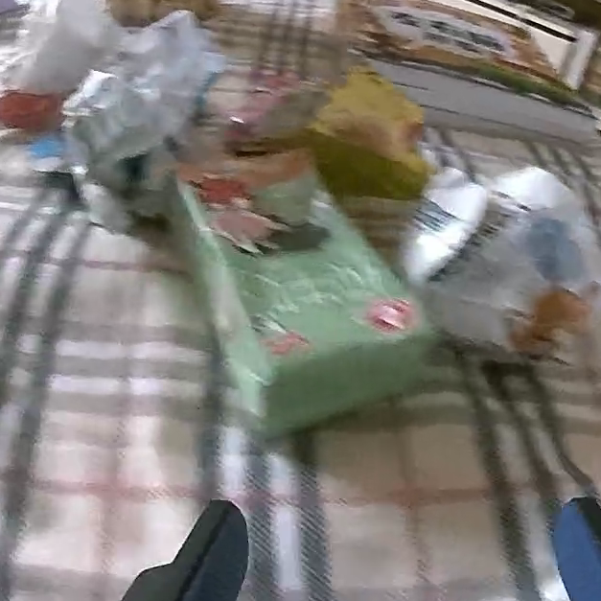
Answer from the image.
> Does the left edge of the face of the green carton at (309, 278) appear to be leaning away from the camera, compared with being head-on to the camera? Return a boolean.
false
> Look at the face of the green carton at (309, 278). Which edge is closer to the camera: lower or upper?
the lower edge
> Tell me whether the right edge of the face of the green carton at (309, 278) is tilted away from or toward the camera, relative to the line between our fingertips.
away from the camera
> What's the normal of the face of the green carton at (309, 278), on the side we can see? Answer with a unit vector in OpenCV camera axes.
x=0.11, y=-0.68, z=-0.72
